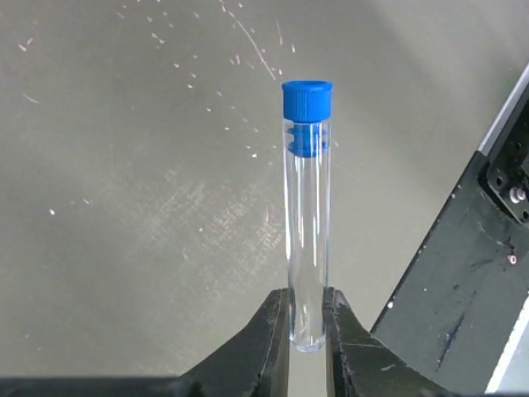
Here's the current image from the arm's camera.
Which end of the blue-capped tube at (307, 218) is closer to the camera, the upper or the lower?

Upper.

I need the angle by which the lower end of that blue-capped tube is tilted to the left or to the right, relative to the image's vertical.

0 deg.

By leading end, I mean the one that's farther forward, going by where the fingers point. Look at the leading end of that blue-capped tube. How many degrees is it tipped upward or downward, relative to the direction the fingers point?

Up by 65 deg.

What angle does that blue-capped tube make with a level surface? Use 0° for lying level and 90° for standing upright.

24 deg.

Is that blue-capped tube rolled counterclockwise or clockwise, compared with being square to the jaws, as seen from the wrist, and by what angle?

CW by 1 deg.

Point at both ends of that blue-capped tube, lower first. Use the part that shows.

(307, 351) and (307, 81)

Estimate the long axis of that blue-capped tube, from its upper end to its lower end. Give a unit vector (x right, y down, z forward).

x=0.03, y=0.95, z=0.32

